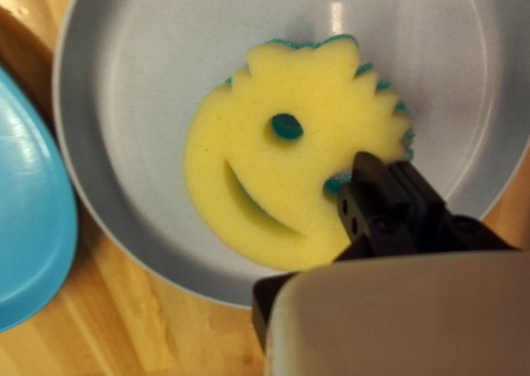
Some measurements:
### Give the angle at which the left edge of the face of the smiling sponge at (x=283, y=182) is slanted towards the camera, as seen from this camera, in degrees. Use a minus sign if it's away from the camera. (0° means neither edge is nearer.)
-2

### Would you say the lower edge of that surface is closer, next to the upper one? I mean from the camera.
no

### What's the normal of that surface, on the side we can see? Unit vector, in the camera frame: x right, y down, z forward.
[-0.09, 0.35, -0.93]

